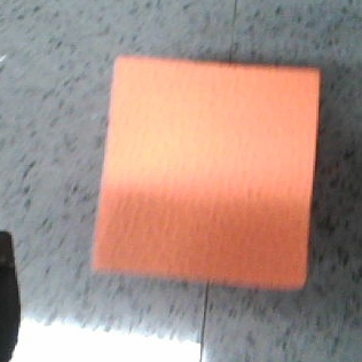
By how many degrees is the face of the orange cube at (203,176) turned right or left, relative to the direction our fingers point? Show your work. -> Normal (right, down, forward): [-0.08, -0.08, -0.99]
Fingers: [0.03, -0.46, 0.89]
Result: 2 deg left
